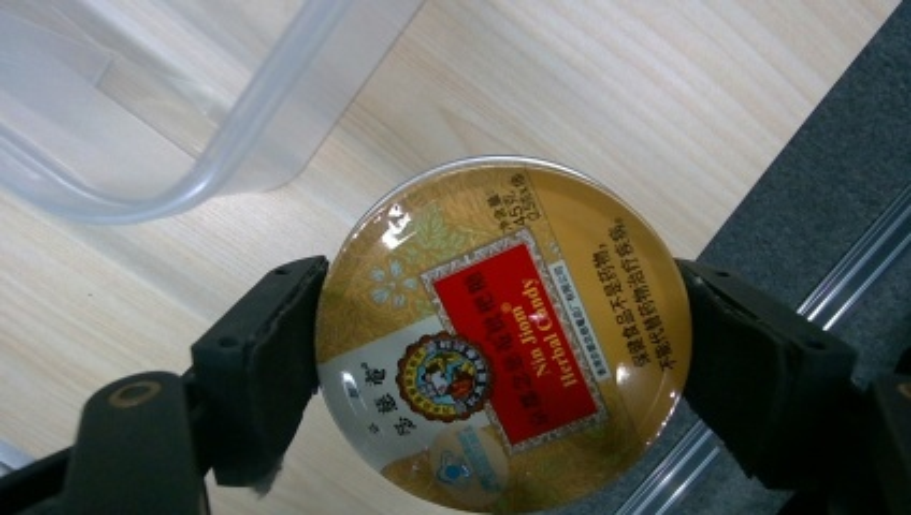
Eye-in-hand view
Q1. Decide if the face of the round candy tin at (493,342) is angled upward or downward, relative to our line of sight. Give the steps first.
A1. Normal (right, down, forward): x=-0.02, y=0.20, z=-0.98
Result: Down.

